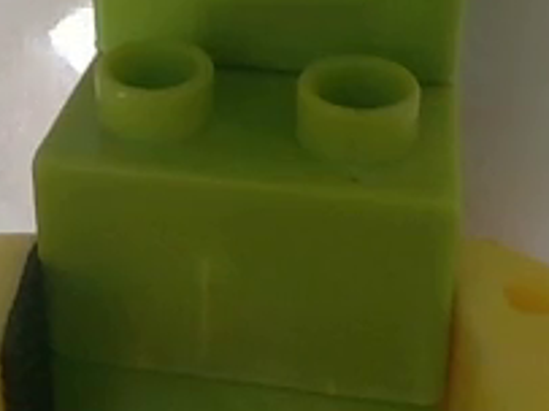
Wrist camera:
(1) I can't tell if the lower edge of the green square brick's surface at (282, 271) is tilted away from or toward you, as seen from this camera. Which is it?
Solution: Away.
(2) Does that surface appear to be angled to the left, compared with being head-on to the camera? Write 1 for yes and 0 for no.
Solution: 1
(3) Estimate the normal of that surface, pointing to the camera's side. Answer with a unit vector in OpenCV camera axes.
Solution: [-0.13, 0.51, -0.85]
